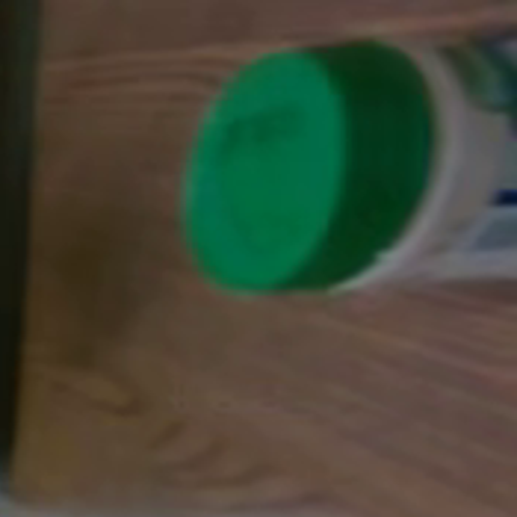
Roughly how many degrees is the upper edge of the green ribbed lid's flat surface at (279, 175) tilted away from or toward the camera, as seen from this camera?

5° away

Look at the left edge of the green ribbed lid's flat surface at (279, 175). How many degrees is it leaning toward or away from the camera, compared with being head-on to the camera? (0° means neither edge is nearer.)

52° away

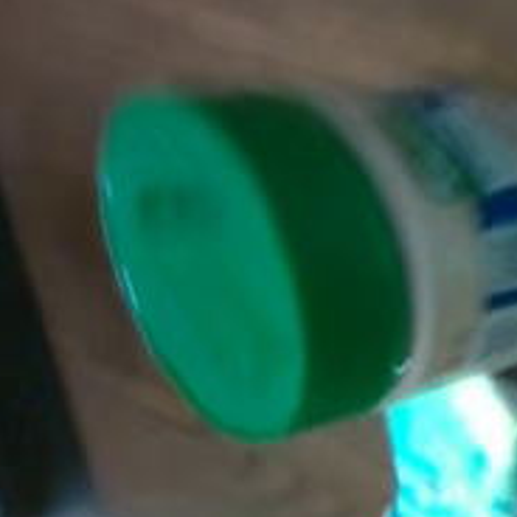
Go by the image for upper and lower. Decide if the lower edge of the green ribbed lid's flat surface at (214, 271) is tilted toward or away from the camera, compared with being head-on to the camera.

away

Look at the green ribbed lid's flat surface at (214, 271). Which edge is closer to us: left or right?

right

